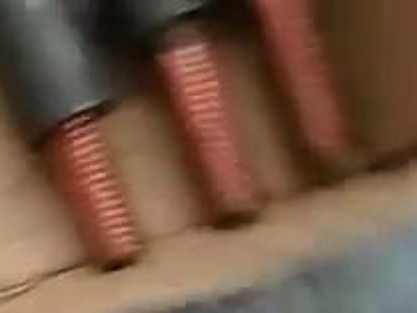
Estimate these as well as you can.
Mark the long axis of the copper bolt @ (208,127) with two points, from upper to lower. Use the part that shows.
(175,26) and (239,223)

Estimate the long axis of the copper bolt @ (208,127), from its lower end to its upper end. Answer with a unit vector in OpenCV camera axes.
(-0.35, -0.93, 0.06)

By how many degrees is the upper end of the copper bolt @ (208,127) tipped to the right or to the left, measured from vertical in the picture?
18° left

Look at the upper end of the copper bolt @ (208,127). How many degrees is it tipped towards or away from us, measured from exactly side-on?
5° away

